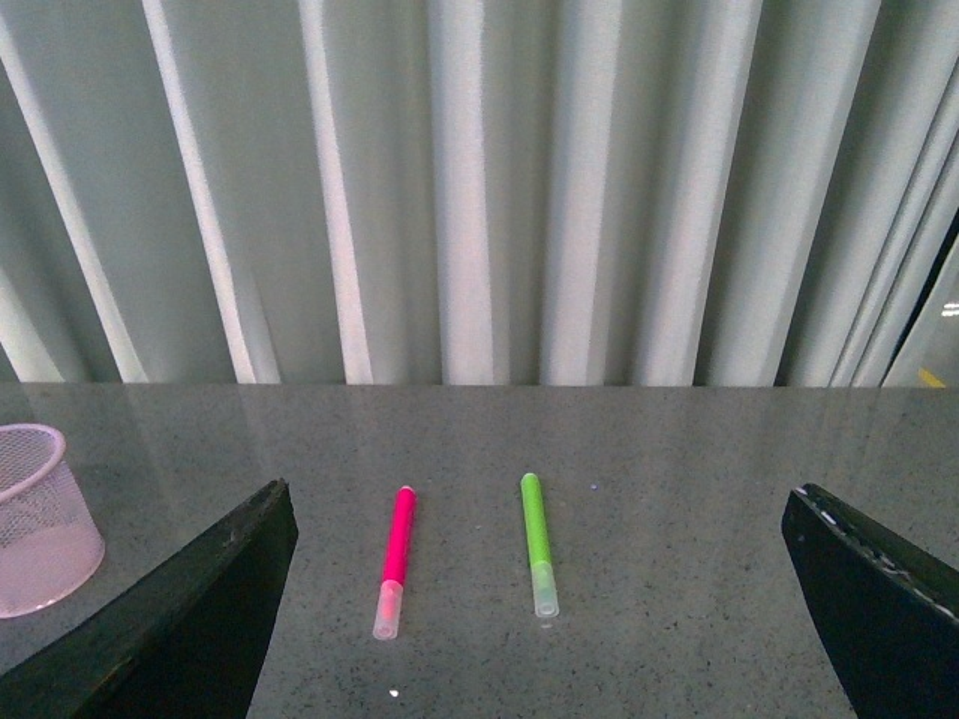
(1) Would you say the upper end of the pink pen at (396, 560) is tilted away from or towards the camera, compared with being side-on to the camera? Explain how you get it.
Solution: Ends: upper (408, 486); lower (383, 639)
Axis, lower to upper (right, down, forward): x=0.01, y=-0.50, z=0.87
Result: Away.
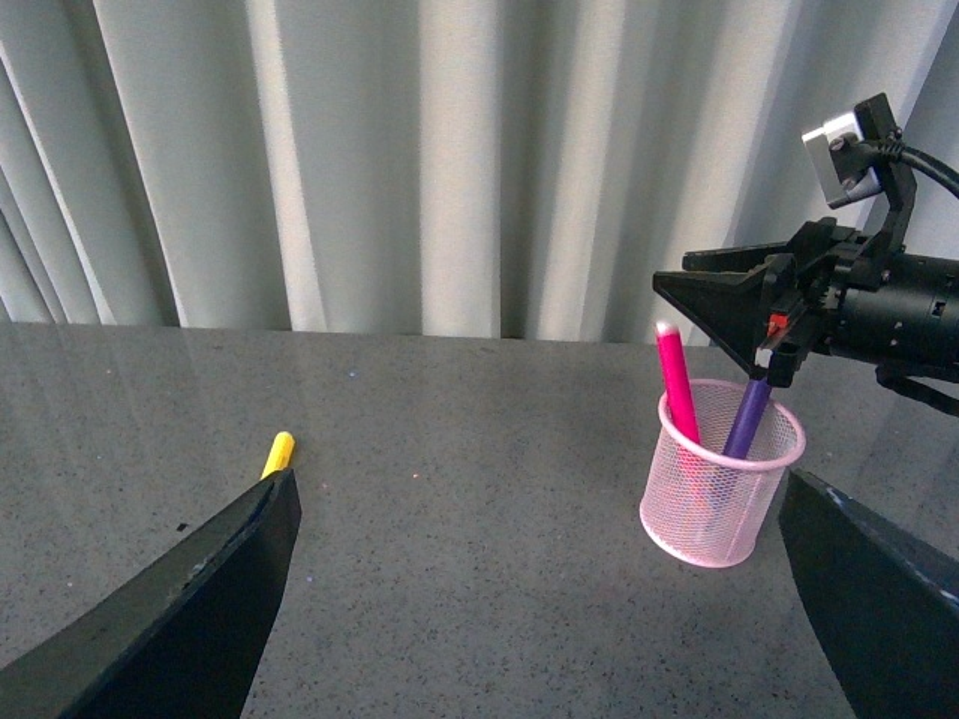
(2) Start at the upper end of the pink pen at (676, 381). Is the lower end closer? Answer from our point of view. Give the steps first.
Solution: Ends: lower (689, 444); upper (664, 320)
Axis, upper to lower (right, down, forward): x=0.29, y=0.91, z=0.31
Result: No.
